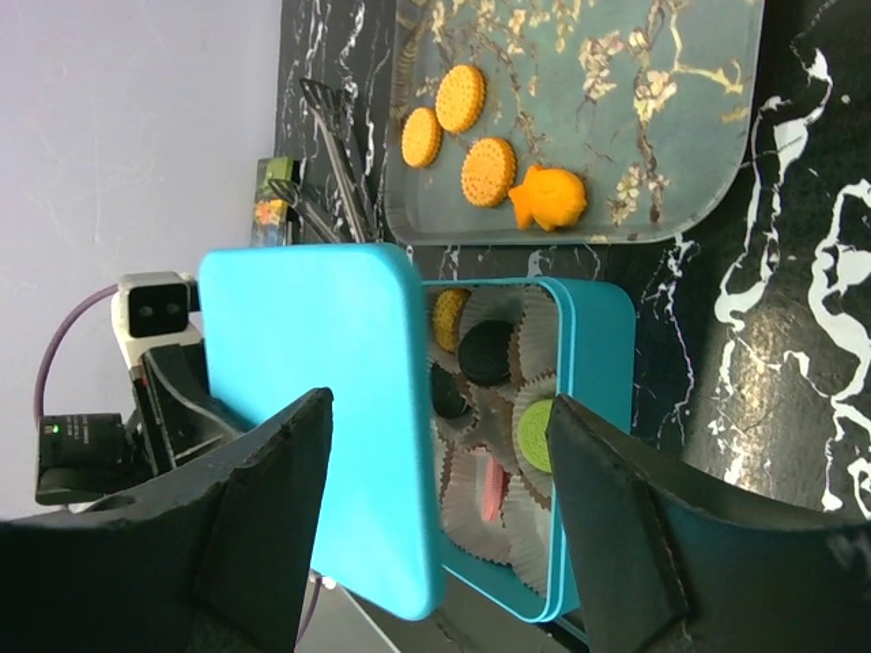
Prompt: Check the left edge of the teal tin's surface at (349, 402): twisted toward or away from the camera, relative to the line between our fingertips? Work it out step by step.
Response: Normal (right, down, forward): [-0.65, 0.17, -0.74]
Line between the fingertips: [1.00, -0.01, -0.01]
Result: Away from the camera.

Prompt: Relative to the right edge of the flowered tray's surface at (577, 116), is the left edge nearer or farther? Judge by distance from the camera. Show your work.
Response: Normal (right, down, forward): [-0.81, 0.01, -0.59]
Result: Farther.

